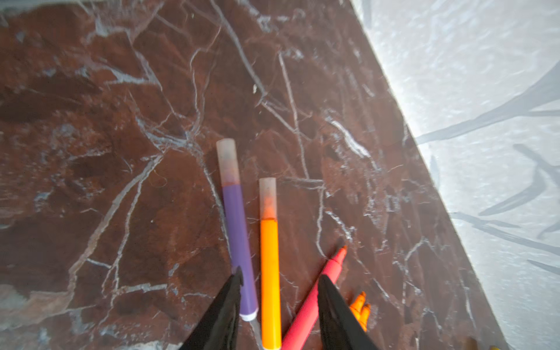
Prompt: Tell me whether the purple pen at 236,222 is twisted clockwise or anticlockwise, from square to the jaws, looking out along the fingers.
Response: anticlockwise

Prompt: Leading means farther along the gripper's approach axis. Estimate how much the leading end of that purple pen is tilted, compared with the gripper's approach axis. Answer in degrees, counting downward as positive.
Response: -57

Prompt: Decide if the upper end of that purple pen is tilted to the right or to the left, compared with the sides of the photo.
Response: to the left

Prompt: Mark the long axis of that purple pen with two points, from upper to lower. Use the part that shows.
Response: 223,138 and 252,320

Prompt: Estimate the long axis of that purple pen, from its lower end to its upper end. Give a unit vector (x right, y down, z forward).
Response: (-0.20, -0.97, 0.11)

